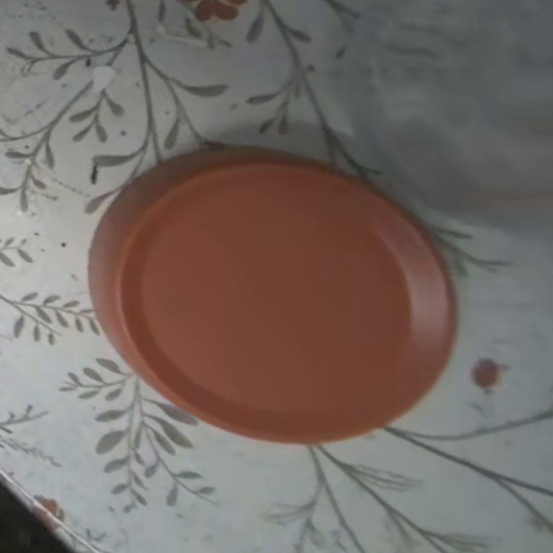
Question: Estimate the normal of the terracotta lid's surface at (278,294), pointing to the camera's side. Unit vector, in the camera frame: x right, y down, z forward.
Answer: (0.39, 0.22, -0.90)

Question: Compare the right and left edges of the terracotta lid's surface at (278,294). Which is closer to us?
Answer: left

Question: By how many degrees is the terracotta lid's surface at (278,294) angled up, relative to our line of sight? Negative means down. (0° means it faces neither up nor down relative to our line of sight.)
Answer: -15

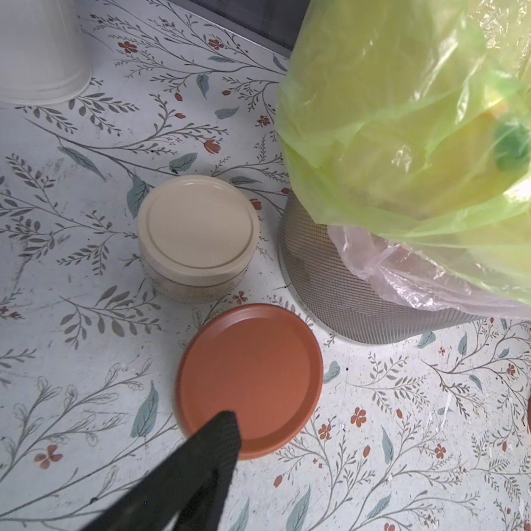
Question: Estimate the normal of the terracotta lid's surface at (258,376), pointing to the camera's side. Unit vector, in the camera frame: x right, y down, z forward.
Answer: (0.21, -0.37, -0.91)

